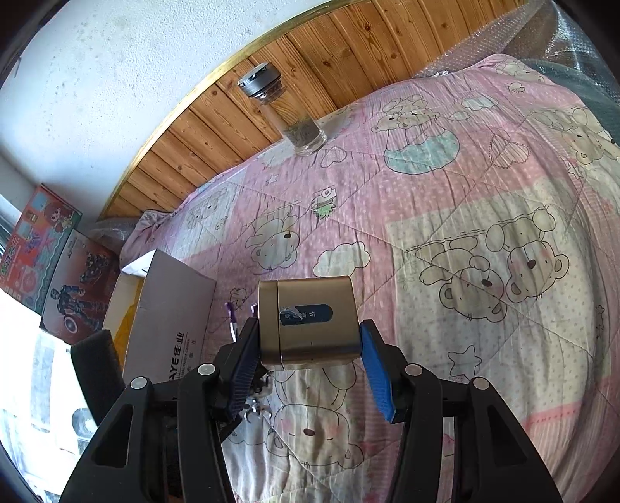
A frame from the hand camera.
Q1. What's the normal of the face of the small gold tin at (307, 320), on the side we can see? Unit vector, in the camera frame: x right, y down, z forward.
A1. (0.07, -0.62, -0.78)

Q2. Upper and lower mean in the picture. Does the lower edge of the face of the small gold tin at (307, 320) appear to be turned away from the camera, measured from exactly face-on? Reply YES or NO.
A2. NO

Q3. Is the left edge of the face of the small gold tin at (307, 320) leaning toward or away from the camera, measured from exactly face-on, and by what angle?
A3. 4 degrees toward

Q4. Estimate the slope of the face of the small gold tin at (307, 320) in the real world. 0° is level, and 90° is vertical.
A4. 36 degrees

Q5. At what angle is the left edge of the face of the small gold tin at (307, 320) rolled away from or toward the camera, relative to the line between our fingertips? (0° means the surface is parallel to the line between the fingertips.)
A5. 4 degrees toward

